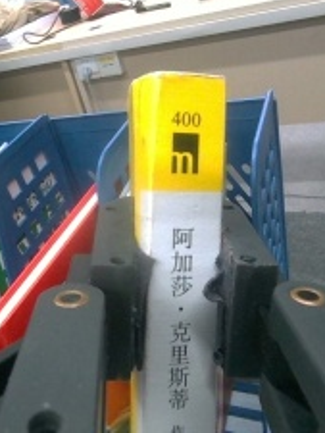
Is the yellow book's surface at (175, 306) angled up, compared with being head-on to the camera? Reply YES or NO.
NO

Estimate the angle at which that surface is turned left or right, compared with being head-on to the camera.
10° right.

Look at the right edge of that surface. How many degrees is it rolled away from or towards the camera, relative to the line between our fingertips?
3° away from the camera.

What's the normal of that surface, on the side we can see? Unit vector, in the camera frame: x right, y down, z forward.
[0.14, 0.11, -0.98]

